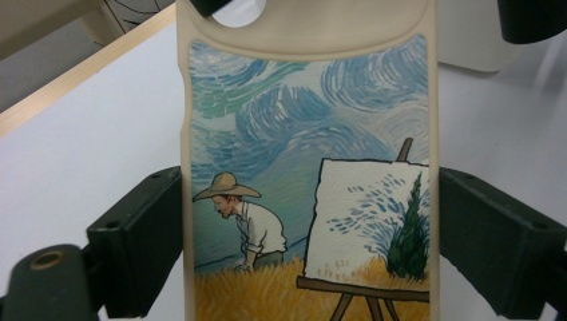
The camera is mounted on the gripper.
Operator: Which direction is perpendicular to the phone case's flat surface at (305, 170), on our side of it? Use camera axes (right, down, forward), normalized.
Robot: x=-0.03, y=-0.06, z=-1.00
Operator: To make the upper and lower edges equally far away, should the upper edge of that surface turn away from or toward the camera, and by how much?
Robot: Turn it 2 deg toward the camera
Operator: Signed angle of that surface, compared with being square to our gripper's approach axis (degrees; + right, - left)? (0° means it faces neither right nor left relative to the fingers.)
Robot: -2
